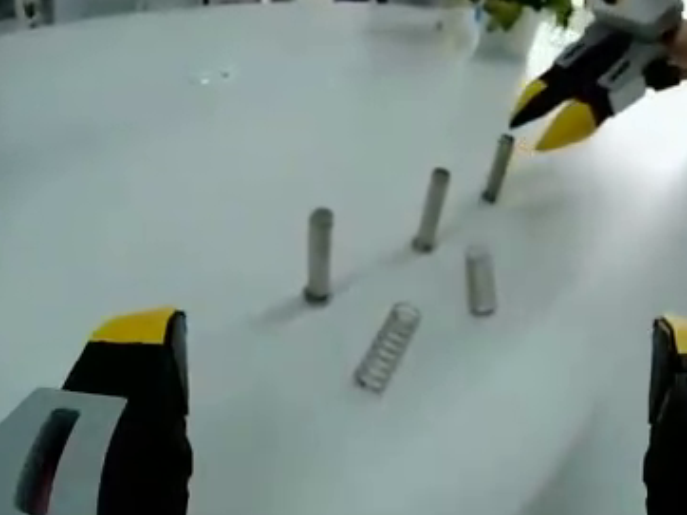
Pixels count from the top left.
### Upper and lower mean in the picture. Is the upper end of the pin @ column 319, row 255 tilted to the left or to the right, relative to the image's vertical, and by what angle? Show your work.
Ends: upper column 323, row 207; lower column 317, row 303
Result: To the right by 3°

